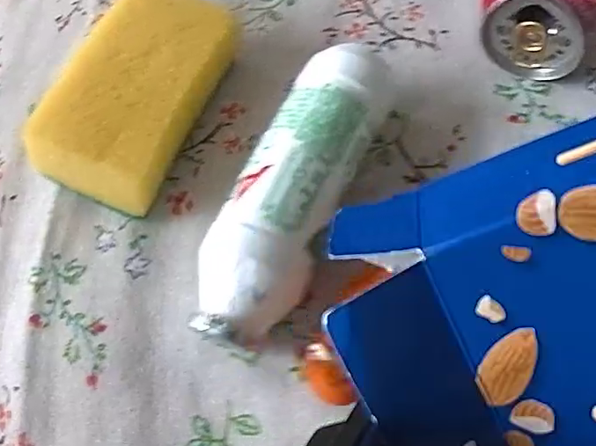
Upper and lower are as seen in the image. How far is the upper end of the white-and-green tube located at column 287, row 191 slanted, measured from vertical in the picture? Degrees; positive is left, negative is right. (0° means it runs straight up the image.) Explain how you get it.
Ends: upper column 368, row 47; lower column 222, row 341
Result: -26
